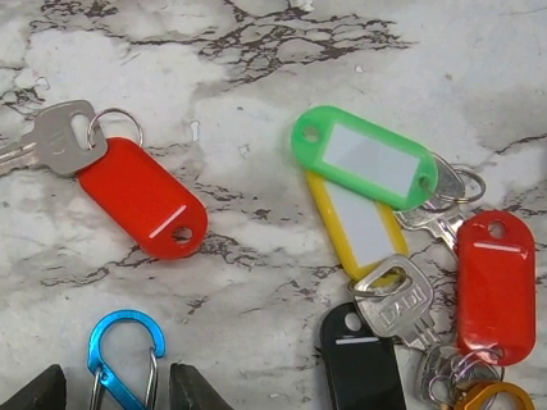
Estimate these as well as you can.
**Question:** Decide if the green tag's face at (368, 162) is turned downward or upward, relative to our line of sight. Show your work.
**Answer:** Normal (right, down, forward): x=0.30, y=-0.25, z=-0.92
Result: Upward

